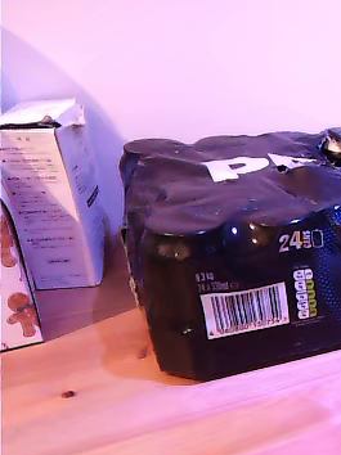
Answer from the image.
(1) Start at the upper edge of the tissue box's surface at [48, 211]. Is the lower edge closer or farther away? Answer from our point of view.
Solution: Farther away
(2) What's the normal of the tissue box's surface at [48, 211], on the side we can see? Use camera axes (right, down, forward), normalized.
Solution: x=-0.06, y=0.42, z=-0.91
